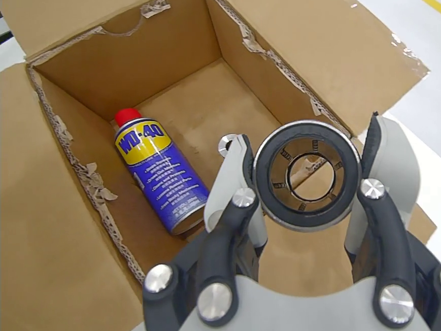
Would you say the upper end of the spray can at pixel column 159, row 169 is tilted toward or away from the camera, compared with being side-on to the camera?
away
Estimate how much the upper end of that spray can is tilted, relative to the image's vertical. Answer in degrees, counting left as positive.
31
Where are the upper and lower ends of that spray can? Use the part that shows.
column 124, row 108 and column 194, row 226
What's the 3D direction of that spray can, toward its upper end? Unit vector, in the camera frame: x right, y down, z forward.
x=-0.51, y=-0.79, z=0.34
